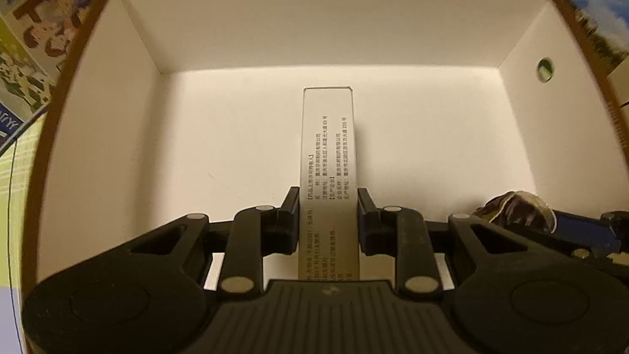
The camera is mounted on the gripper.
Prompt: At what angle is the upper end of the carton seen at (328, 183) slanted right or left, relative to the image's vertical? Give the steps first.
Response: Ends: upper (329, 86); lower (328, 280)
Result: 0 degrees

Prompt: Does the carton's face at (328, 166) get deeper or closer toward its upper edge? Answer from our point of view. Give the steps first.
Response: Normal (right, down, forward): (-0.03, -0.29, -0.96)
Result: deeper

